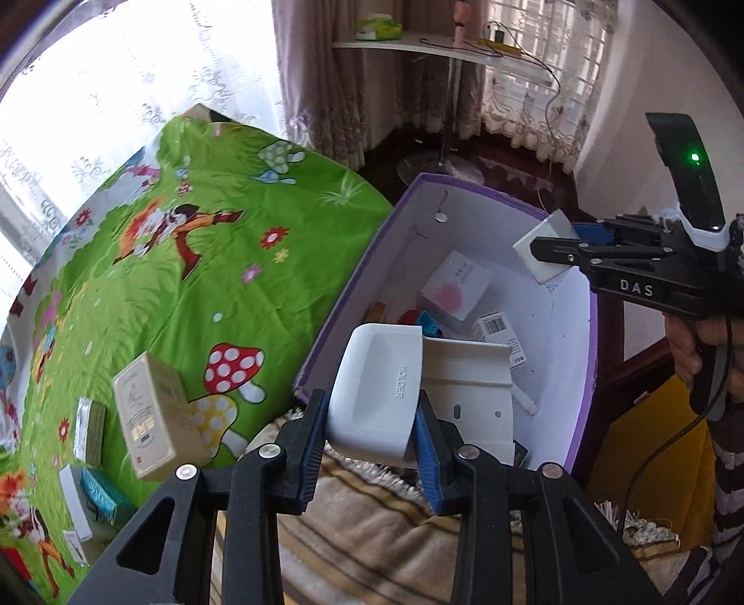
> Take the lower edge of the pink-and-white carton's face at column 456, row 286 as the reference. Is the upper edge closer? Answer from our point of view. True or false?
false
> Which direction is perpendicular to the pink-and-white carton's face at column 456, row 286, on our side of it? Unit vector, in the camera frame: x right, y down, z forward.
(-0.03, -0.49, -0.87)
